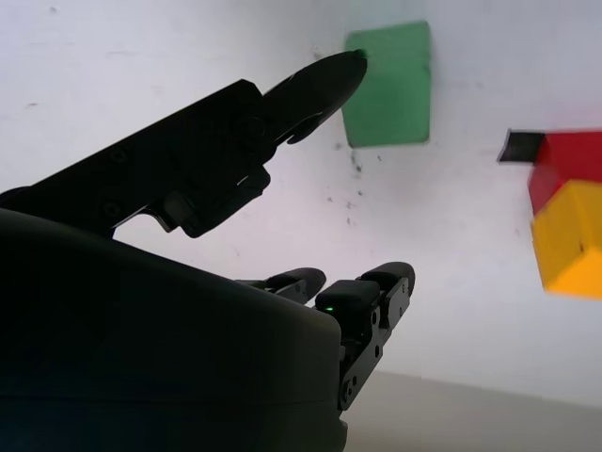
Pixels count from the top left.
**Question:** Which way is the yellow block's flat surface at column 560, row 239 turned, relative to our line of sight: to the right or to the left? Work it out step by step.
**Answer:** Normal (right, down, forward): x=-0.98, y=-0.13, z=0.17
Result: left

